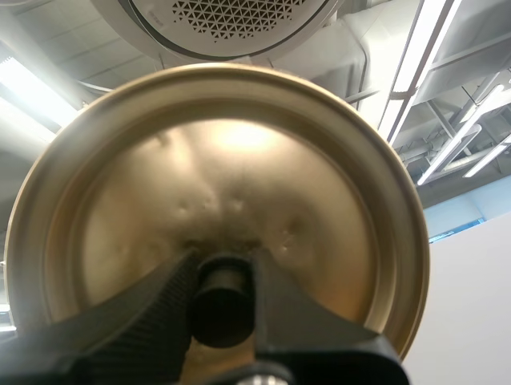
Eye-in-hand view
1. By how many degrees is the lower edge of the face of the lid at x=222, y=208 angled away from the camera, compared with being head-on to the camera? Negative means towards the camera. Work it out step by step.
Normal (right, down, forward): [0.00, 0.13, -0.99]
Result: 10
